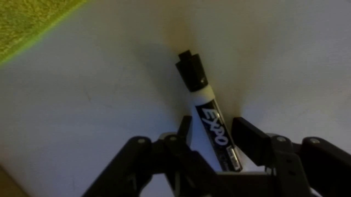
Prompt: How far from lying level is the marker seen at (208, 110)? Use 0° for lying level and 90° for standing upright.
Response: 2°

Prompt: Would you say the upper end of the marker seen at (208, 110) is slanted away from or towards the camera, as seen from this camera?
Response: towards

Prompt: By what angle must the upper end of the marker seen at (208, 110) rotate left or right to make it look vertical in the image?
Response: turn it 24° right

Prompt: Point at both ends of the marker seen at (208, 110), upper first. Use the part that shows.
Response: (182, 52) and (235, 172)

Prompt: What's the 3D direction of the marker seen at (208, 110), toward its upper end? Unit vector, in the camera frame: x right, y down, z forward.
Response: x=-0.42, y=-0.89, z=-0.19

